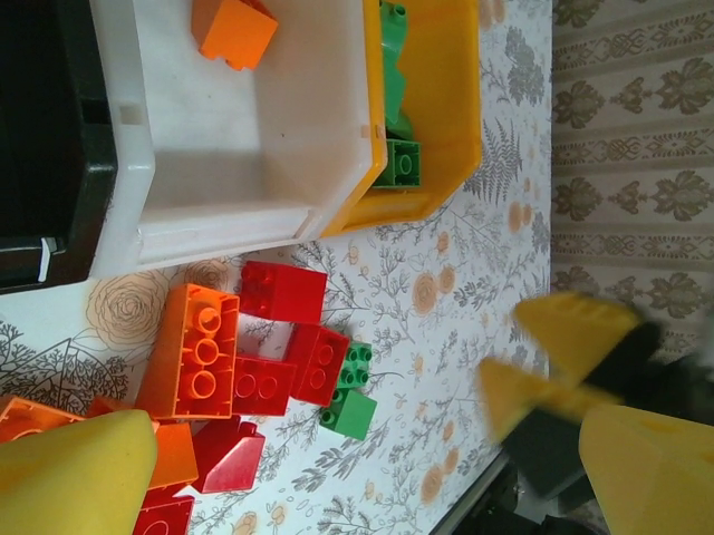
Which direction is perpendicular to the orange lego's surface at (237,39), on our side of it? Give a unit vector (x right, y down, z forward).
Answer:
[0.42, 0.80, -0.42]
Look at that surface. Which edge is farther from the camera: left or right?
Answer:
the right edge
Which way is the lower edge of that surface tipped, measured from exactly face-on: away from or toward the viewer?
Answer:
away
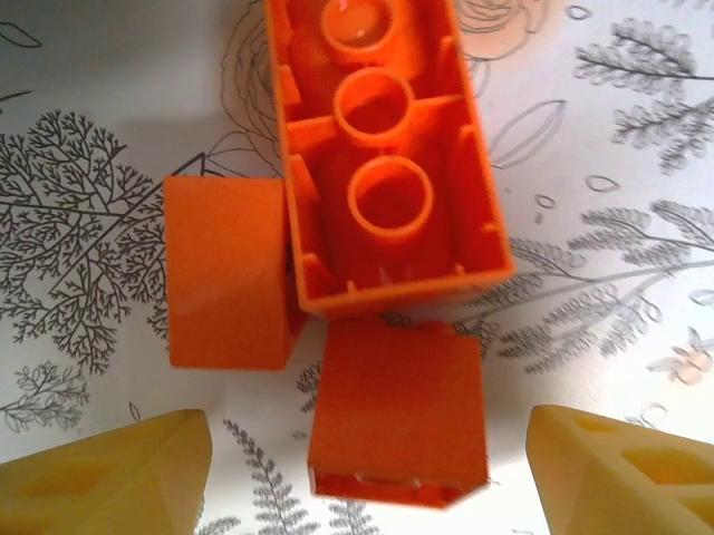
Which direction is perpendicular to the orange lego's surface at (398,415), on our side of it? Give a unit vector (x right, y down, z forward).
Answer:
[0.09, -0.50, -0.86]
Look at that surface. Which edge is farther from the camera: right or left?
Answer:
the right edge
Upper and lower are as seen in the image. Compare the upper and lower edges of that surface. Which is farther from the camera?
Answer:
the upper edge
